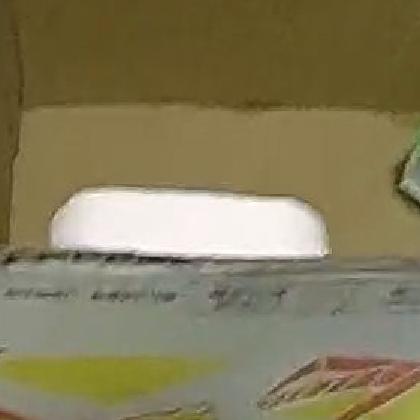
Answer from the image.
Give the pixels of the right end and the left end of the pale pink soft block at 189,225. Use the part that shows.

327,232 and 50,217

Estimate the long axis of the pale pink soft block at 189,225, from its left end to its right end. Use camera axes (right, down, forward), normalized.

x=0.98, y=0.05, z=0.19

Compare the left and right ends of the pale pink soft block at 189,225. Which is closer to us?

Left

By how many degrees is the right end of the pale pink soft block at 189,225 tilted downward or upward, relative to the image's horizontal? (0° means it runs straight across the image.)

Down by 3°

